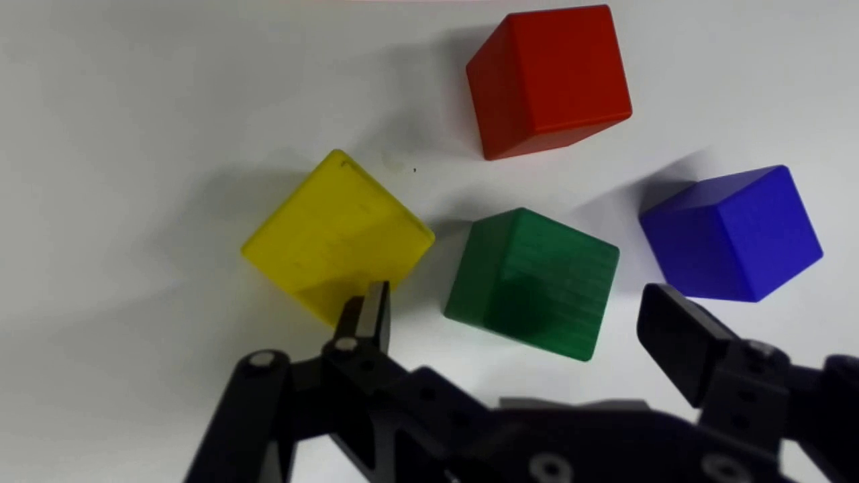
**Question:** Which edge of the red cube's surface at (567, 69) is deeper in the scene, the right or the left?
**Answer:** the right edge

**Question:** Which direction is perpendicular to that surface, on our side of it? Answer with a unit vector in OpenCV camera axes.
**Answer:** [0.28, -0.04, -0.96]

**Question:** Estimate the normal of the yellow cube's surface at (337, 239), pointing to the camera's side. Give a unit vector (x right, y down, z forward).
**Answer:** [0.27, -0.04, -0.96]

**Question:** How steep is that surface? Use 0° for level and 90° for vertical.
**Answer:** 0 degrees

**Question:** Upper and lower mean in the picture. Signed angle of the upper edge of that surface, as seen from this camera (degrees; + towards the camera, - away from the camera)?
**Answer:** -3

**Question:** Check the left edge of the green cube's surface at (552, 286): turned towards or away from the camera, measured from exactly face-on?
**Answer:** towards the camera

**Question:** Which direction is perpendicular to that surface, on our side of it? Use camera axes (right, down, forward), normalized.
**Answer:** [0.28, -0.03, -0.96]

